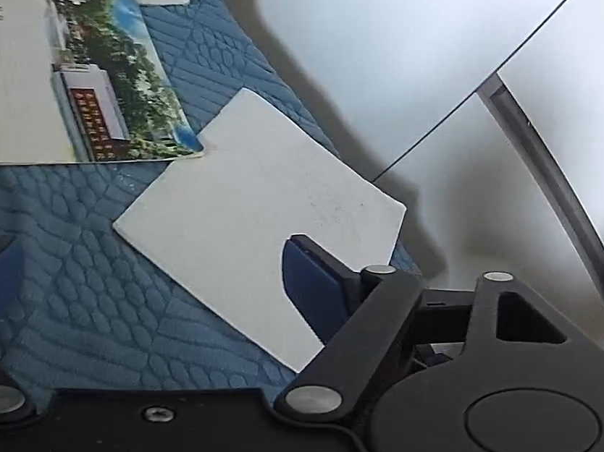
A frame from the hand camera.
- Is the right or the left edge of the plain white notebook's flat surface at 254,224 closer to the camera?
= Left
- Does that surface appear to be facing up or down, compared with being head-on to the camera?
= Up
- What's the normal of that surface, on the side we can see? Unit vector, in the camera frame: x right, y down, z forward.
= (0.56, -0.49, -0.67)
